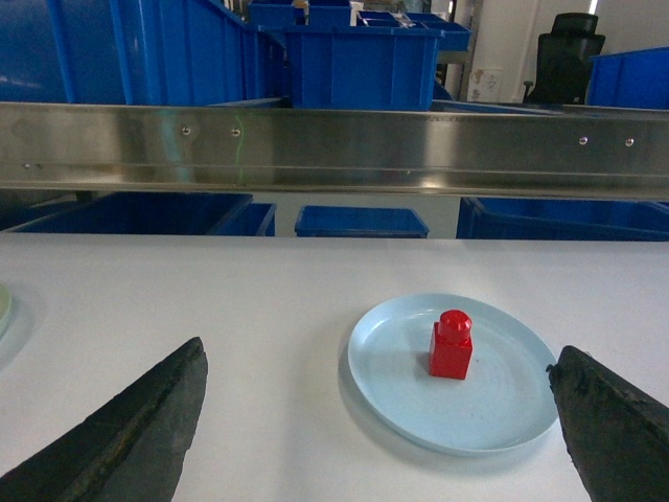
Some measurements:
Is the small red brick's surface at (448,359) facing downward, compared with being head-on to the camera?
yep
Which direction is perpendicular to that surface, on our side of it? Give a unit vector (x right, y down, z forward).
(-0.21, 0.45, -0.87)
